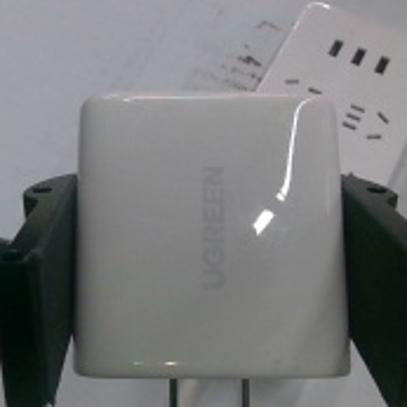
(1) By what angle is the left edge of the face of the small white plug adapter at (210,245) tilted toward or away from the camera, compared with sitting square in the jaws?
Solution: Away by 5°.
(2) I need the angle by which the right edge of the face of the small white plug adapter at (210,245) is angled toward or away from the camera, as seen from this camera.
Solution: Away by 1°.
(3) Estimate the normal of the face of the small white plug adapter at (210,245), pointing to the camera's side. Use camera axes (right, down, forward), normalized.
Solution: (0.01, -0.07, -1.00)
